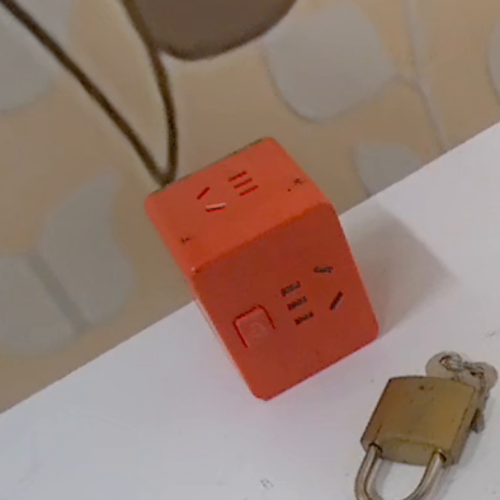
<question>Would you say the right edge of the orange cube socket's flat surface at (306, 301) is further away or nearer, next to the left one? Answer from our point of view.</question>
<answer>further away</answer>
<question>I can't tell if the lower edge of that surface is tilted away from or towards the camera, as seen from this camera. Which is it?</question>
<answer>away</answer>
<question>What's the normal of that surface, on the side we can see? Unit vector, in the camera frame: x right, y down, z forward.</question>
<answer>x=0.30, y=0.32, z=-0.90</answer>
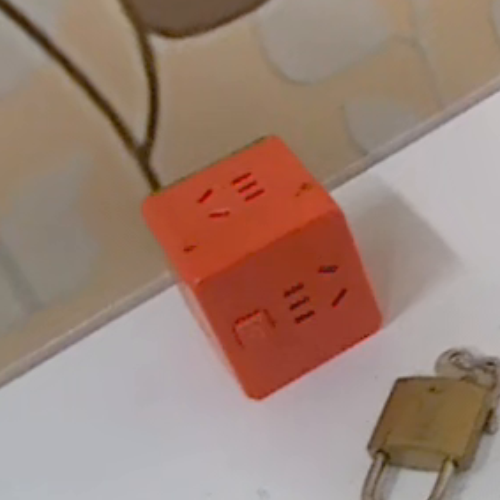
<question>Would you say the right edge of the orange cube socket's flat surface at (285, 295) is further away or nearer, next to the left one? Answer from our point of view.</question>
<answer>further away</answer>
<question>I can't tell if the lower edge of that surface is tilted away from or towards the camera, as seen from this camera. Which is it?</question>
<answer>away</answer>
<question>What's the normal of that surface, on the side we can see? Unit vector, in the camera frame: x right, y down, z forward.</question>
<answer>x=0.32, y=0.41, z=-0.85</answer>
